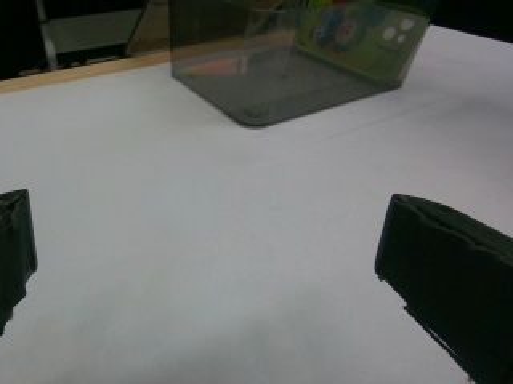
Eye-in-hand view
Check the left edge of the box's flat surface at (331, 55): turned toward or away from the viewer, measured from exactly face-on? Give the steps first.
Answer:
Normal (right, down, forward): x=0.61, y=0.57, z=-0.56
Result: Toward the viewer
